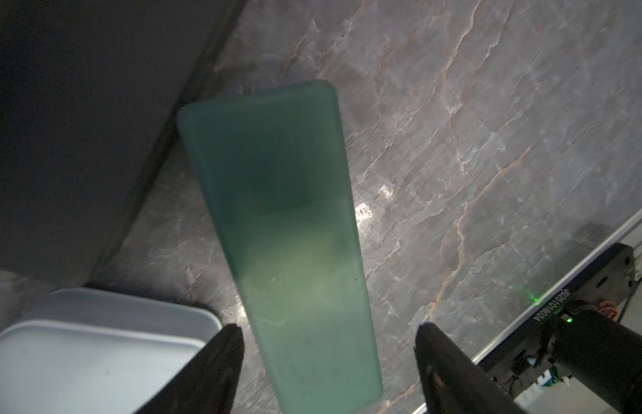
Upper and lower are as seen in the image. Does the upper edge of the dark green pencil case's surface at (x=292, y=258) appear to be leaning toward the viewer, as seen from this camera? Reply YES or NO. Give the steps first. Normal (right, down, forward): [0.20, 0.26, -0.94]
Result: YES
